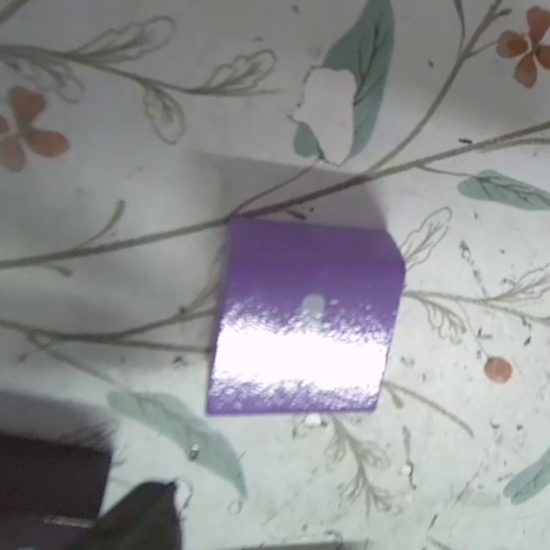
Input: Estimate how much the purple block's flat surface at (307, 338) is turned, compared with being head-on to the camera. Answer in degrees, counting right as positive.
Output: 6
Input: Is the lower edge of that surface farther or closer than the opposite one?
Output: Farther
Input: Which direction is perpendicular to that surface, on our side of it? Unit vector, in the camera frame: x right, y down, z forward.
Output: [0.04, 0.47, -0.88]
